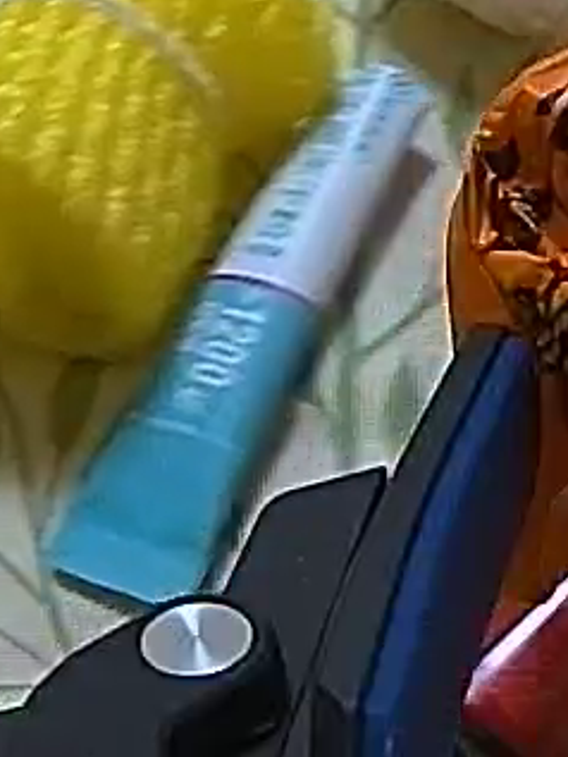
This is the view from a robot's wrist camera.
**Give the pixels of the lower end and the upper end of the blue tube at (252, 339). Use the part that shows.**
(97, 608) and (415, 71)

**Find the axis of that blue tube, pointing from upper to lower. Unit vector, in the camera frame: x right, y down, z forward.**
[-0.47, 0.80, -0.37]

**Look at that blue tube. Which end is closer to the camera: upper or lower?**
The lower end.

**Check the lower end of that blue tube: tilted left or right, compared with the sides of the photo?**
Left.

